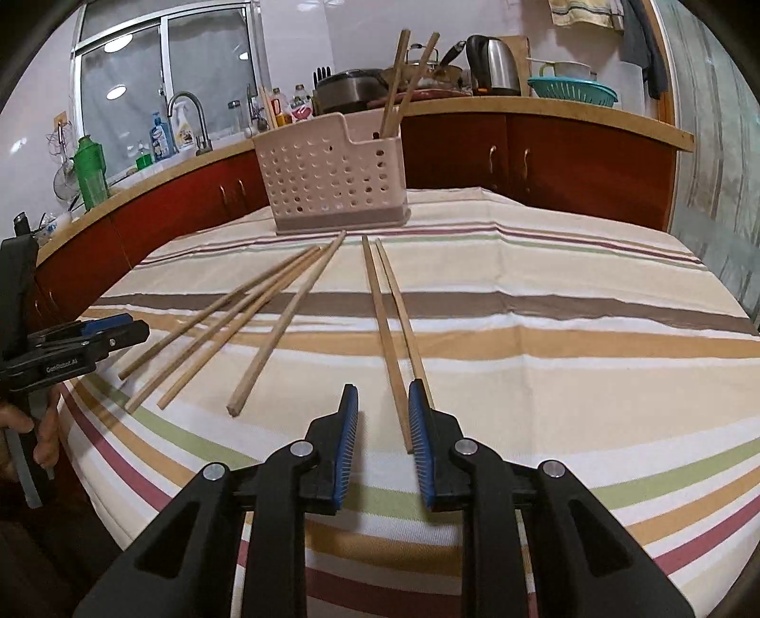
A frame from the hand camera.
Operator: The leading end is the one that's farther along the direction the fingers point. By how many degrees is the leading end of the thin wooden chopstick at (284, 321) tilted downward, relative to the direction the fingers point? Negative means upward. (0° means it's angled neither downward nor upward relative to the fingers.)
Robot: -25
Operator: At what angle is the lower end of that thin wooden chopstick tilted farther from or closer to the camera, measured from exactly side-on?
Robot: closer to the camera by 48°
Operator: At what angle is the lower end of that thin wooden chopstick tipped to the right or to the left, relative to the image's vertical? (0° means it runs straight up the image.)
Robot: to the left by 32°
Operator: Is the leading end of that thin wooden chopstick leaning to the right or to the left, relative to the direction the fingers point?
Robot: to the right
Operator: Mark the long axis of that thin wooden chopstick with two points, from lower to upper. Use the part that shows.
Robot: (229, 414) and (345, 231)
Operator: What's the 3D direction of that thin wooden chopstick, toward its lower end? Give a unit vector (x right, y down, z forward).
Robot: x=-0.18, y=0.60, z=-0.78
